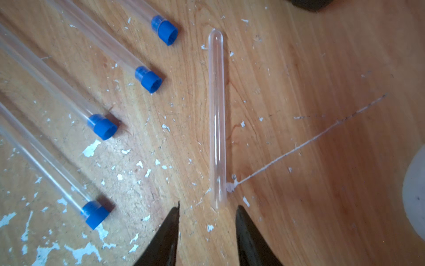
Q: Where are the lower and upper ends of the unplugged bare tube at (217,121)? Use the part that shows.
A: (218,208) and (216,28)
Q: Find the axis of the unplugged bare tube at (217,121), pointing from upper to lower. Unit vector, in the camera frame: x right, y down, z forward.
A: (0.01, 1.00, 0.05)
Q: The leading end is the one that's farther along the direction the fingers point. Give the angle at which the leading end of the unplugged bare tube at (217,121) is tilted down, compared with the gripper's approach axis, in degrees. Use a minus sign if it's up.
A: -65
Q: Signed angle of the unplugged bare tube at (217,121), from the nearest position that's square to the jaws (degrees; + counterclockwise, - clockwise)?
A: 1
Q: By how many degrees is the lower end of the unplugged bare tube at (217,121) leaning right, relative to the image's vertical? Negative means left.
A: 1
